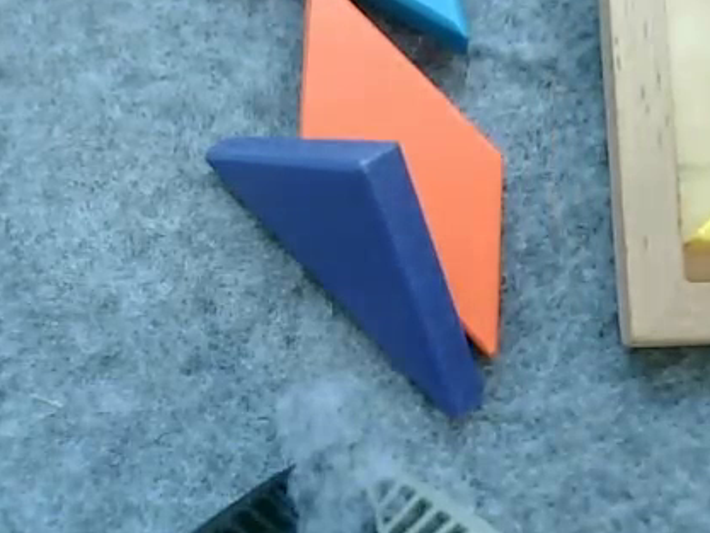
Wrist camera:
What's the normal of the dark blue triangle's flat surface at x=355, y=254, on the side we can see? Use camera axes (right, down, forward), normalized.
x=-0.70, y=0.54, z=-0.47
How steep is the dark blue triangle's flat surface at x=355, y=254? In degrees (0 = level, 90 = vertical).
64°
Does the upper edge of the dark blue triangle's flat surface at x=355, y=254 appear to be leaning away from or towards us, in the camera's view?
towards
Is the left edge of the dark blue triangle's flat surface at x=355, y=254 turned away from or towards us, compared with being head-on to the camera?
away
